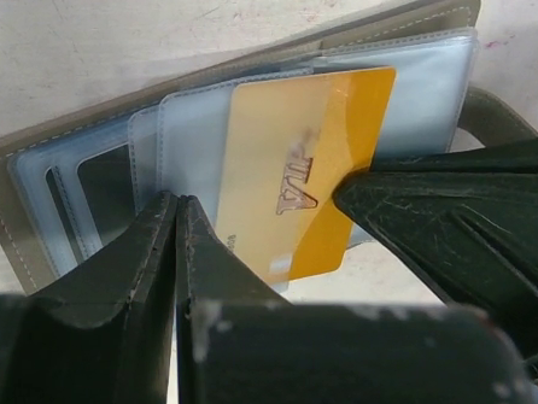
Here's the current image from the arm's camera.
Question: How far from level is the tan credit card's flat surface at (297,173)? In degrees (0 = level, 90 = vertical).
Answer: 8 degrees

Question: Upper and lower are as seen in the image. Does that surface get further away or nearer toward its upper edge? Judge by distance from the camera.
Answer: nearer

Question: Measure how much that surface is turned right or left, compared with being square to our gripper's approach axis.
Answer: right by 19 degrees

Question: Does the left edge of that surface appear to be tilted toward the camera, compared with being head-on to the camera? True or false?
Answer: true

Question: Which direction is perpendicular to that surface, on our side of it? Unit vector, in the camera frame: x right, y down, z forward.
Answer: x=0.40, y=0.60, z=-0.69

